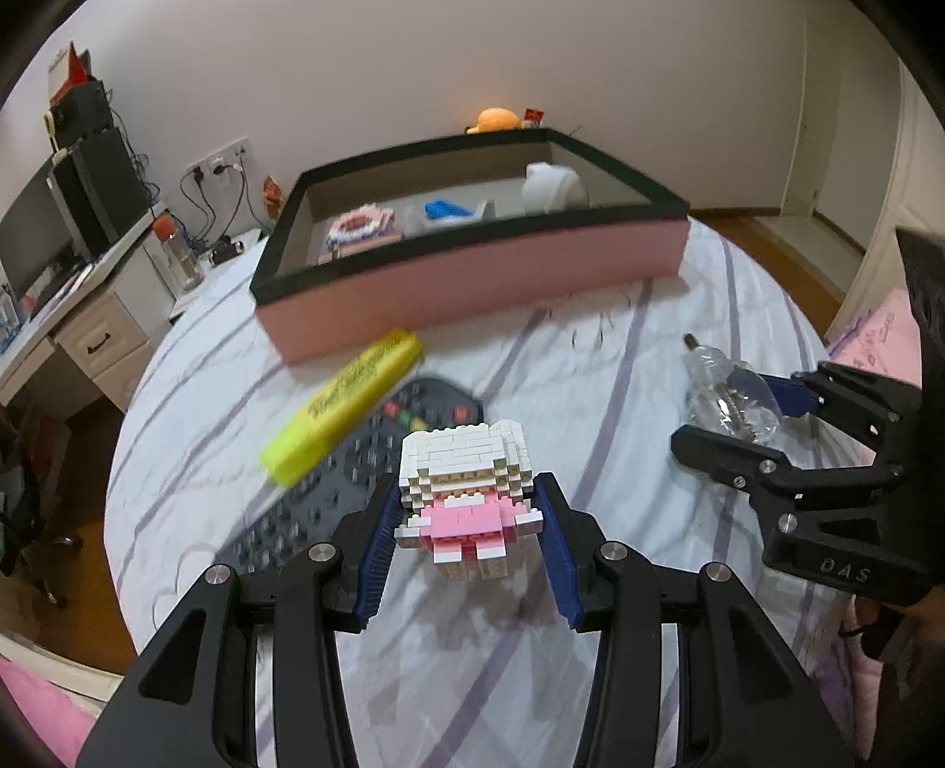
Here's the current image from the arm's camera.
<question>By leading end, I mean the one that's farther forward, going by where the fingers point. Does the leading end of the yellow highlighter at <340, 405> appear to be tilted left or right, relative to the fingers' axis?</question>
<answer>right</answer>
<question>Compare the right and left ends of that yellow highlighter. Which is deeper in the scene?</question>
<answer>right</answer>
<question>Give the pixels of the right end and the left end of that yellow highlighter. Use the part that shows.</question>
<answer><415, 335> and <269, 478></answer>
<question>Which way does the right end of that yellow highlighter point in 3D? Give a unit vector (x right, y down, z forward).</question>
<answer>x=0.57, y=-0.66, z=0.49</answer>
